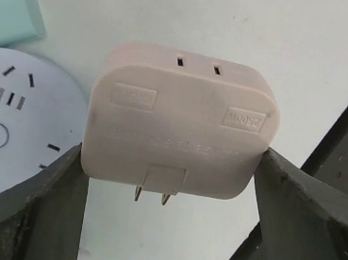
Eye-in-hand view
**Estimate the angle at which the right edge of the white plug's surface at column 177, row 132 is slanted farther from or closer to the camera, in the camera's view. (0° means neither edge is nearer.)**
farther by 2 degrees

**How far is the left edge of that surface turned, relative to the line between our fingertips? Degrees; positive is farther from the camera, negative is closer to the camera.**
-2

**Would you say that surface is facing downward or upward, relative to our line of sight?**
down

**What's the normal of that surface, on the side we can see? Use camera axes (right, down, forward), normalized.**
(0.02, 0.61, -0.79)

